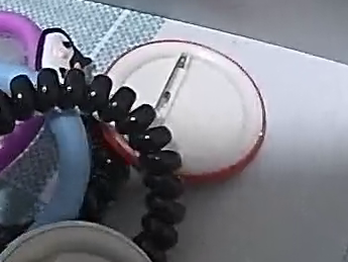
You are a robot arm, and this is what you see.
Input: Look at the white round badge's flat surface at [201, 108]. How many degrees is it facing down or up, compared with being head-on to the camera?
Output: up by 34 deg
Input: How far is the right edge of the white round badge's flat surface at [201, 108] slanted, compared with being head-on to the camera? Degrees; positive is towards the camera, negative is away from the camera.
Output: 1
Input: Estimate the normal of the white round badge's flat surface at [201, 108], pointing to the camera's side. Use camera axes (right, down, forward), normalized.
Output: (-0.05, -0.53, -0.85)
